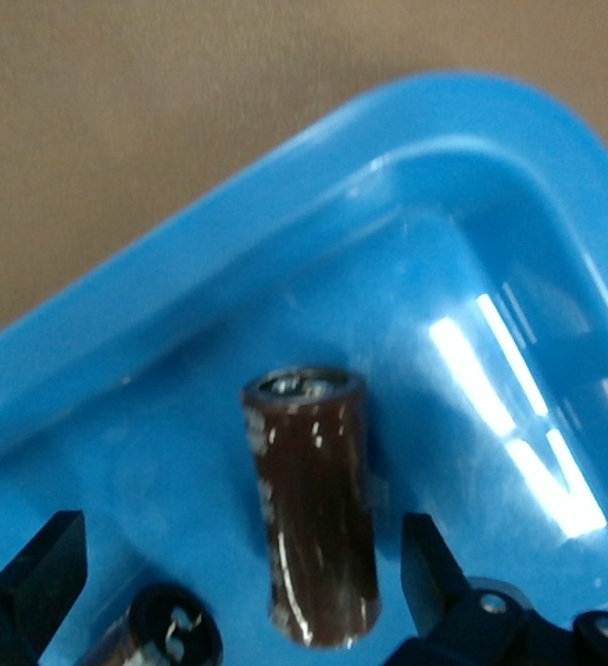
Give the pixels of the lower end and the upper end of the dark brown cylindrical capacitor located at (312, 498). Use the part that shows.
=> (326, 648) and (300, 368)
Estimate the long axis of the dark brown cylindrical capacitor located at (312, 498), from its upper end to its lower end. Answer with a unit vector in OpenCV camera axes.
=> [0.09, 0.98, 0.19]
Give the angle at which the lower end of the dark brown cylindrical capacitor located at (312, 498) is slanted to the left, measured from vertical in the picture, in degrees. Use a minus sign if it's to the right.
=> -5
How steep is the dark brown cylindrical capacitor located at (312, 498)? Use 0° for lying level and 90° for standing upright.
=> 1 deg
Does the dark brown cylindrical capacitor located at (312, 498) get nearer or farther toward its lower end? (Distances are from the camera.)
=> farther
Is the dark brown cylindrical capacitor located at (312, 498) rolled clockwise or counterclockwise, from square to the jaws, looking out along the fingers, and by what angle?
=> 4 deg CCW
